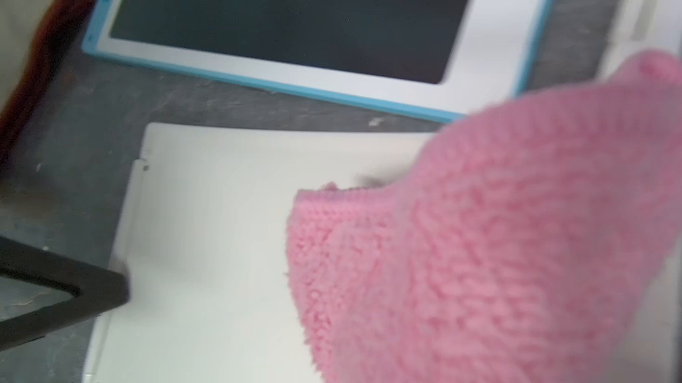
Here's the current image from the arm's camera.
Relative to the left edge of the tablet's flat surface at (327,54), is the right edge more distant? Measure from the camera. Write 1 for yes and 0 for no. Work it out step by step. Normal (right, down, forward): [-0.55, -0.34, -0.76]
Result: 0
